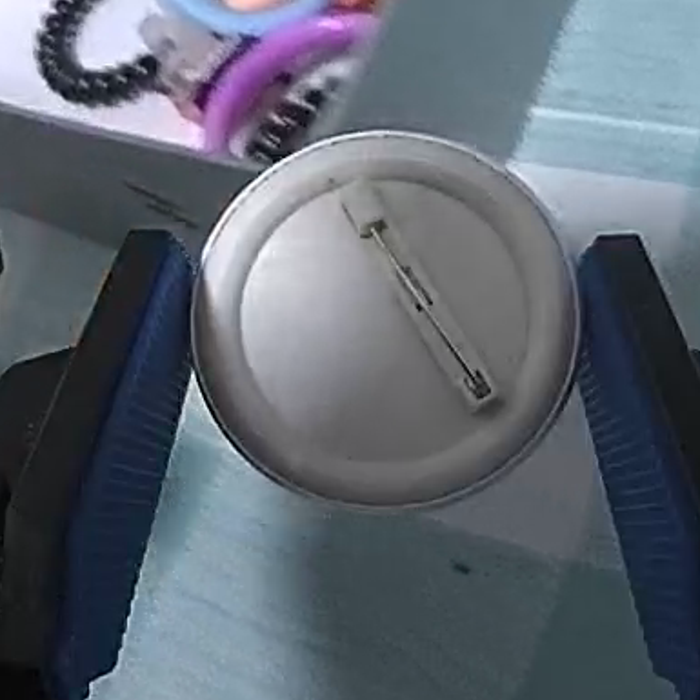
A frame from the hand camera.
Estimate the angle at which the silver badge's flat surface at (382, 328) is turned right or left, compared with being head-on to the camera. 4° left
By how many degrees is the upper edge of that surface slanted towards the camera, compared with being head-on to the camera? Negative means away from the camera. -9
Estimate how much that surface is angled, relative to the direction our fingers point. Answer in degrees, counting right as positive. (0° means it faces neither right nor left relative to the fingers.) -6
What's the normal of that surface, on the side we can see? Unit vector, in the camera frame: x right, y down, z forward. x=-0.10, y=-0.14, z=-0.99
